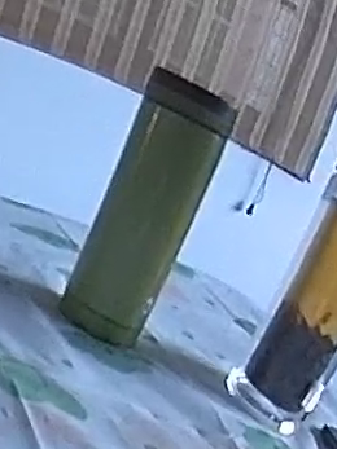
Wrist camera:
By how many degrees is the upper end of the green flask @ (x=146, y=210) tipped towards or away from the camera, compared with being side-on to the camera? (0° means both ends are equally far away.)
Towards by 7 degrees.
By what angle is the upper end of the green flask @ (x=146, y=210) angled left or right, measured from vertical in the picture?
Right by 21 degrees.
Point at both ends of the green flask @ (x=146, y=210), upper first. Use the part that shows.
(x=191, y=81) and (x=95, y=338)
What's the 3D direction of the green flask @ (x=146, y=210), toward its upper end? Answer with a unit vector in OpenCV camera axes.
x=0.41, y=-0.90, z=-0.13
